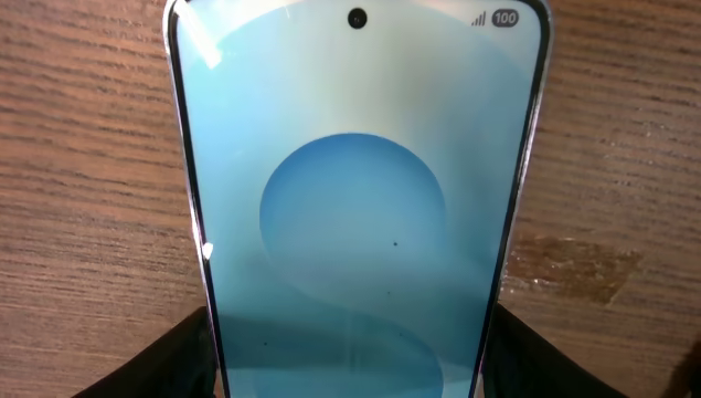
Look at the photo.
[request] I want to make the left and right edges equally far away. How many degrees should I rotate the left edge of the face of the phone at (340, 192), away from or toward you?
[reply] 0°
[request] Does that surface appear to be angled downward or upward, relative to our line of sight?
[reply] downward
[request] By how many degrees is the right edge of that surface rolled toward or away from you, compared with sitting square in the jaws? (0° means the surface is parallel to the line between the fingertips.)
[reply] away from me by 1°
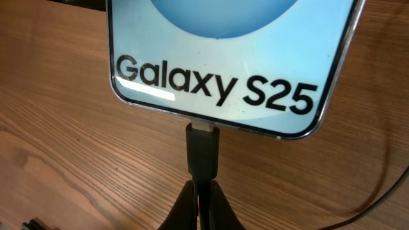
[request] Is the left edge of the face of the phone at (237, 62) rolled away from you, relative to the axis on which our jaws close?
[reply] yes
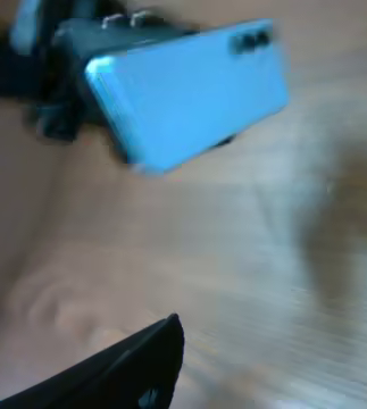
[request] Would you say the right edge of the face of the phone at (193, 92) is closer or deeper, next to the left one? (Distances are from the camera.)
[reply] deeper
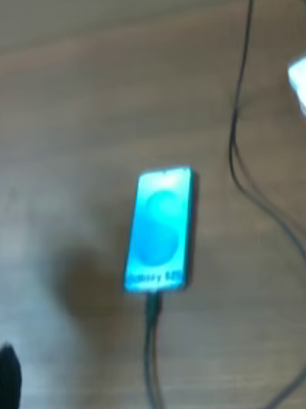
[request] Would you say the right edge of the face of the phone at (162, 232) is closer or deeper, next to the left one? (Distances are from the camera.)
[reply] closer
